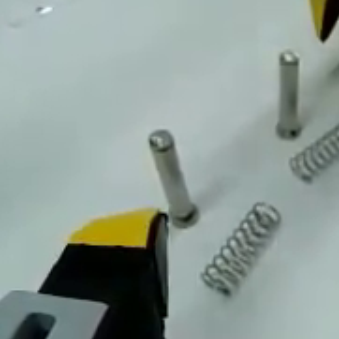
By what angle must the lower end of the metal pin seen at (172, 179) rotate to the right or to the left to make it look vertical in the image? Turn it to the left by 18 degrees.
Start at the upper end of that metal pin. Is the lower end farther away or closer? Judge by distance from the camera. Farther away.
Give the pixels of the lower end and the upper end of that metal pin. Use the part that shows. (188, 226) and (157, 131)
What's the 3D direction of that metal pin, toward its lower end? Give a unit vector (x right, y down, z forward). x=0.19, y=0.67, z=0.71
